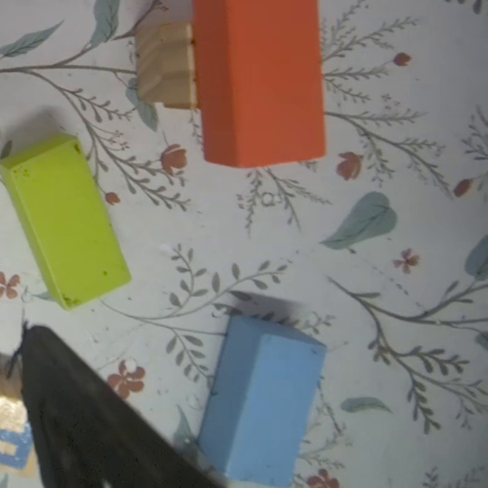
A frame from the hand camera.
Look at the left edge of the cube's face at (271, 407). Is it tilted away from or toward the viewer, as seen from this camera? toward
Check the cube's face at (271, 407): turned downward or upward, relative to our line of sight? down
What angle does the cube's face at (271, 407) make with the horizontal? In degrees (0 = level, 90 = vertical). 1 deg
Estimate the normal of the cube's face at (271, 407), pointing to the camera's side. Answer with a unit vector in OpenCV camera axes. x=0.66, y=0.28, z=-0.70
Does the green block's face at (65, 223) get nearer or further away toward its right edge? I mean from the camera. further away
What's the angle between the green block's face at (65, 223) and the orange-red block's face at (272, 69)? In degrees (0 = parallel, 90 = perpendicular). 3 deg
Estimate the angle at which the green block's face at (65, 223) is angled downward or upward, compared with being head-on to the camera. 19 deg down
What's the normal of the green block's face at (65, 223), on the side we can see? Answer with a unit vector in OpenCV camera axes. x=0.66, y=0.29, z=-0.69
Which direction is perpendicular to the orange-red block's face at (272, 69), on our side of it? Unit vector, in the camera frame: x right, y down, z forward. x=0.62, y=0.30, z=-0.73
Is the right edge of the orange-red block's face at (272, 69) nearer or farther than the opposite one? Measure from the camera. farther
